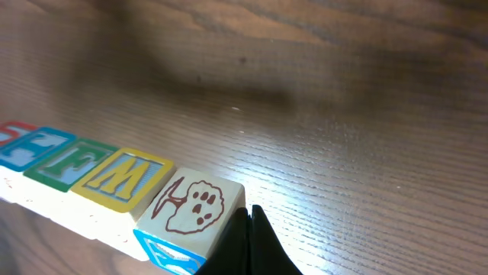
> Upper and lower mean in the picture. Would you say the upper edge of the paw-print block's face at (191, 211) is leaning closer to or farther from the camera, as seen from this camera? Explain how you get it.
Normal (right, down, forward): (-0.08, -0.75, -0.66)
Result: Farther
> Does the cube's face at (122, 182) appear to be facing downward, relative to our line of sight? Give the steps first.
Normal (right, down, forward): (-0.06, -0.81, -0.59)
Result: No
